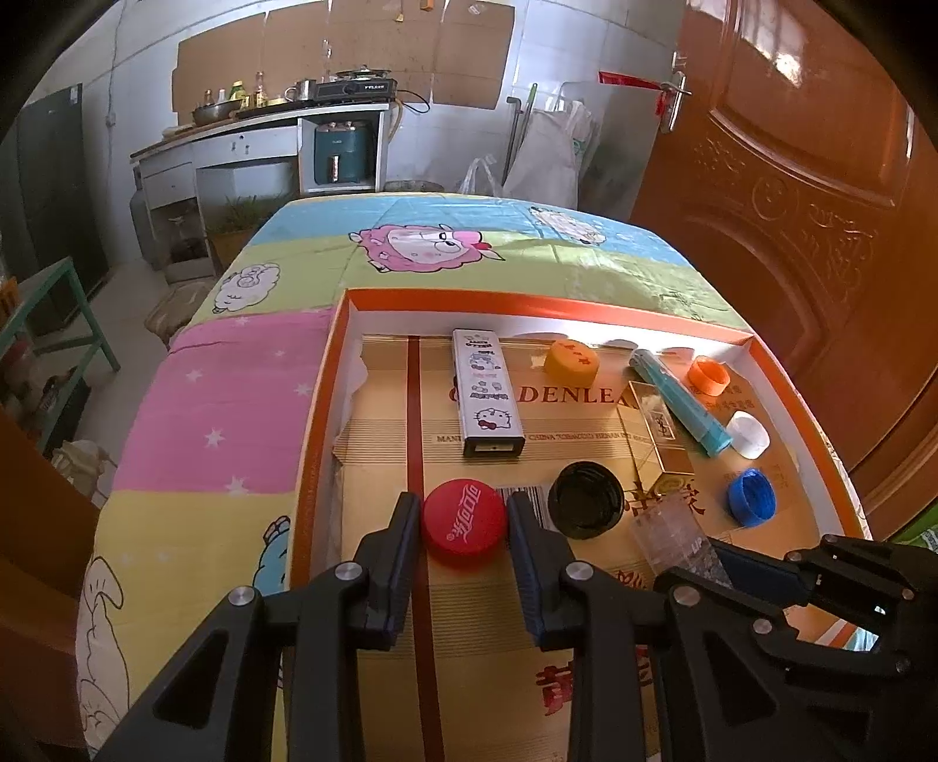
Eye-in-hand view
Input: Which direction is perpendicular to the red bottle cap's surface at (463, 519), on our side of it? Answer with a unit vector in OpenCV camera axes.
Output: x=0.02, y=-0.66, z=-0.75
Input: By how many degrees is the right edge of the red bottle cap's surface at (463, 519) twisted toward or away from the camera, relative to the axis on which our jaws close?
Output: 0 deg
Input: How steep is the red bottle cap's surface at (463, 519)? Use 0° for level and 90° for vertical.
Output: 7 deg
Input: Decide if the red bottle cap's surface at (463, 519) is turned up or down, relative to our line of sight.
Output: up
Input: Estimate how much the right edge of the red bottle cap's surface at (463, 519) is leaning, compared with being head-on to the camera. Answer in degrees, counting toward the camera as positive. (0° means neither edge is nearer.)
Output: -1
